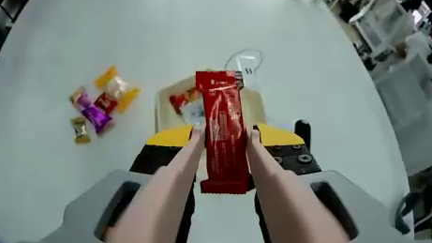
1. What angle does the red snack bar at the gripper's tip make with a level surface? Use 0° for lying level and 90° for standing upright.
0°
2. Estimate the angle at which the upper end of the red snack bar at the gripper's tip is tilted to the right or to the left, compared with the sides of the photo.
6° left
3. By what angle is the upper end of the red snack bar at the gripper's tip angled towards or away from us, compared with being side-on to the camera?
15° away
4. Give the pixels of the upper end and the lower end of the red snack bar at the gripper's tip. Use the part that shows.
<217, 70> and <231, 194>
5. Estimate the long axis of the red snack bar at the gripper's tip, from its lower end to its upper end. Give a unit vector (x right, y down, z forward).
[-0.08, -0.95, 0.29]
